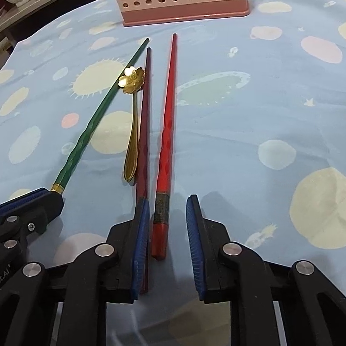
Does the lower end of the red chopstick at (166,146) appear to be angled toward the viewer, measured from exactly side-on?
Yes.

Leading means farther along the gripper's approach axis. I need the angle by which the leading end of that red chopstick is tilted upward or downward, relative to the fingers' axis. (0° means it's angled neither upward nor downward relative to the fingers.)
38 degrees upward.

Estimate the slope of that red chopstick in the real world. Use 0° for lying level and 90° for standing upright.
1 degree.

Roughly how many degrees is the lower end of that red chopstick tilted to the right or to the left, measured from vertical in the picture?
4 degrees to the left.

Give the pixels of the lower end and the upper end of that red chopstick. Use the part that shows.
(158,259) and (175,33)

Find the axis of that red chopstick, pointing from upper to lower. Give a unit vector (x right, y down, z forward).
x=-0.05, y=0.86, z=-0.51

